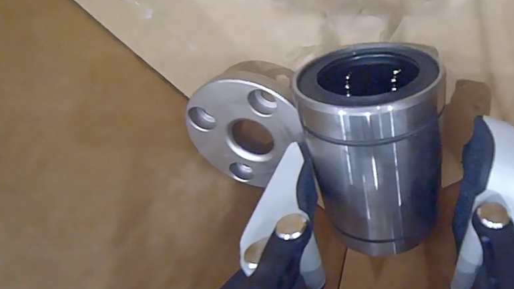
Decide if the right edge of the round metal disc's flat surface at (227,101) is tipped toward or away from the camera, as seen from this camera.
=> Toward the camera.
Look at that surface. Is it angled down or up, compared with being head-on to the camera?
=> Down.
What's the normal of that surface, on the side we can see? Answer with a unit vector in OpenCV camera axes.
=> x=-0.40, y=0.57, z=-0.72
